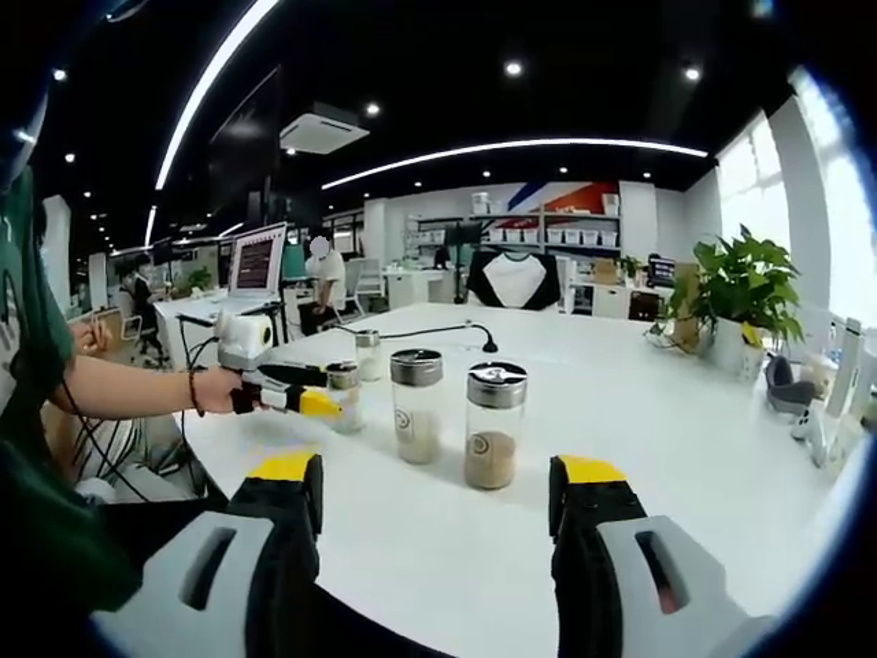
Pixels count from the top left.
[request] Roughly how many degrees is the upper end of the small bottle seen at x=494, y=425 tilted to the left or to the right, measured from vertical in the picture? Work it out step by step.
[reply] Ends: upper x=497, y=362; lower x=488, y=488
Result: 4° to the right.
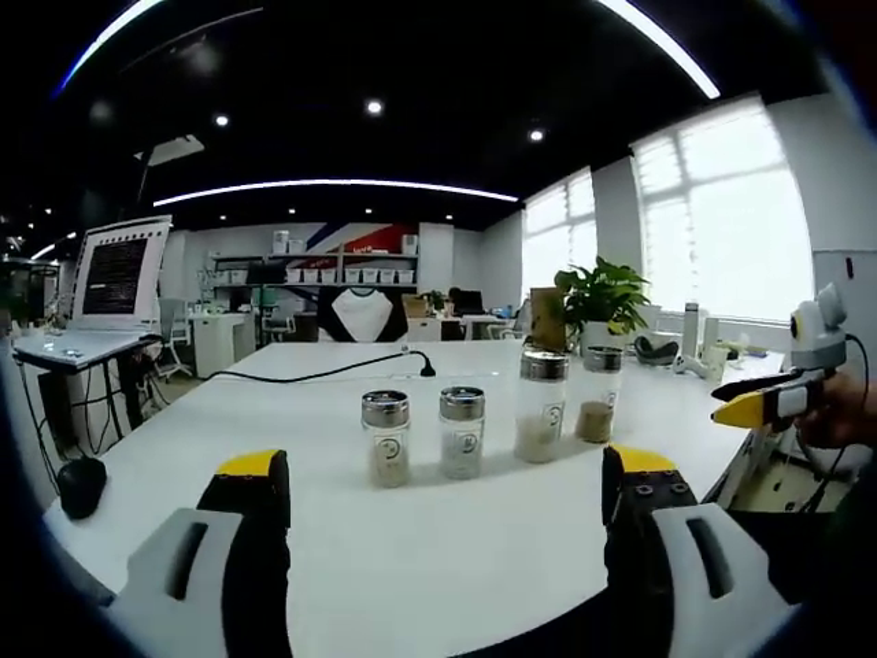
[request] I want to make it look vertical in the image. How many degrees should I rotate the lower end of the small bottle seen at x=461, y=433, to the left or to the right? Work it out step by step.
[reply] Ends: lower x=461, y=479; upper x=461, y=387
Result: 0°.
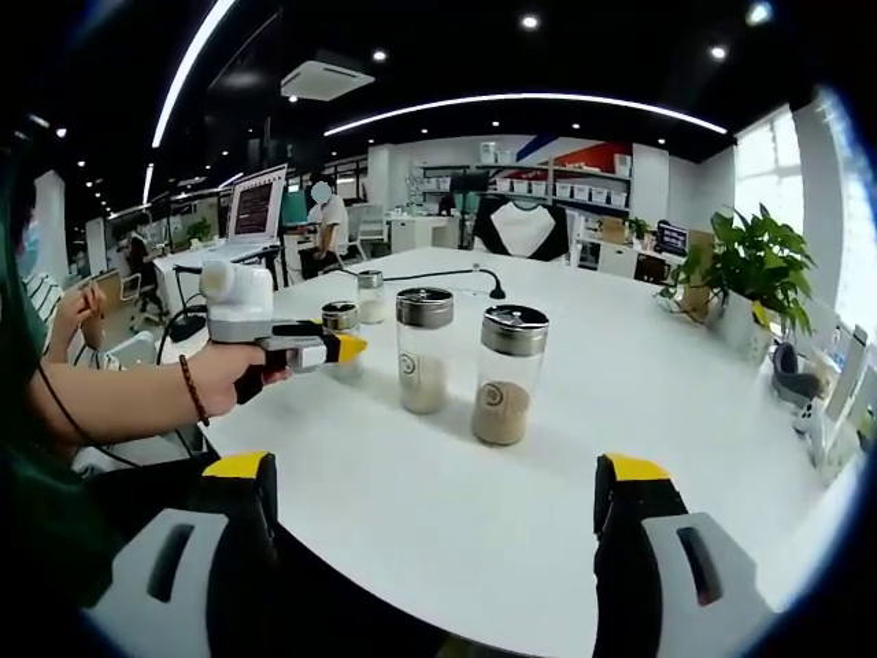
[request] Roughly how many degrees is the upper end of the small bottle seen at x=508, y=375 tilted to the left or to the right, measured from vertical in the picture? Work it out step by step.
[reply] Ends: upper x=519, y=305; lower x=494, y=444
Result: 10° to the right.
